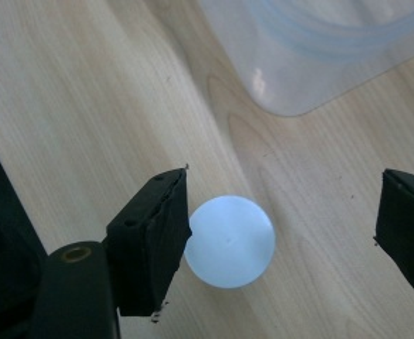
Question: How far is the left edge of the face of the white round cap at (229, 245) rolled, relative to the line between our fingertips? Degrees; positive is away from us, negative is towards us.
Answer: 2

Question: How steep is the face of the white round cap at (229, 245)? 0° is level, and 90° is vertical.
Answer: 8°

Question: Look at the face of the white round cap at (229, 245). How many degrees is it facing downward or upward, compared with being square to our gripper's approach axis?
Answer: upward by 29°

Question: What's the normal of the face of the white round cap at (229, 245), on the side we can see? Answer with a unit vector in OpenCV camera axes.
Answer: x=-0.18, y=-0.19, z=-0.97

